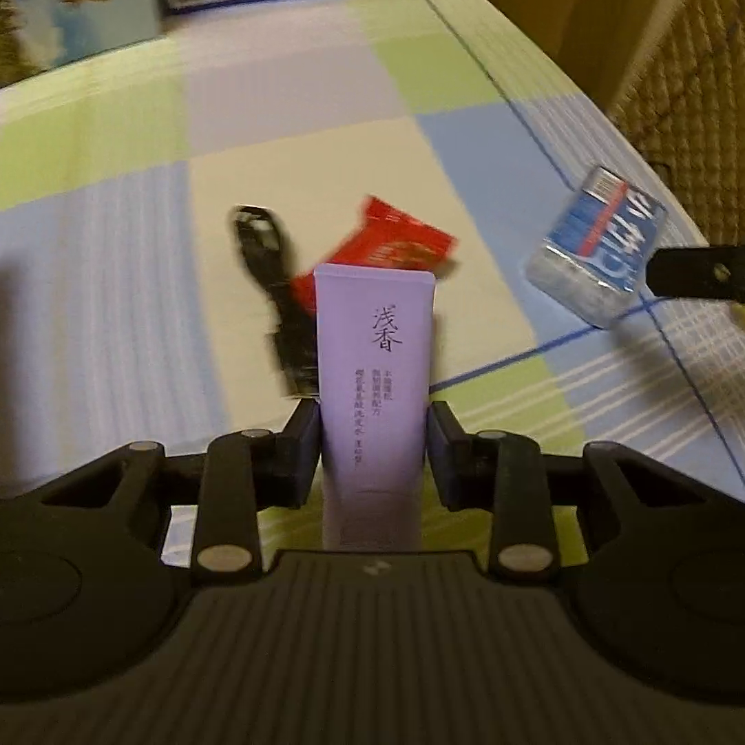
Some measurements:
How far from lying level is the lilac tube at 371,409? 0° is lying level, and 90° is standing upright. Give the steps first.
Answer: Ends: upper 377,266; lower 366,551
Axis, lower to upper (right, down, forward): x=0.03, y=-0.94, z=-0.35
Up: x=0.09, y=-0.39, z=-0.92
Result: 43°
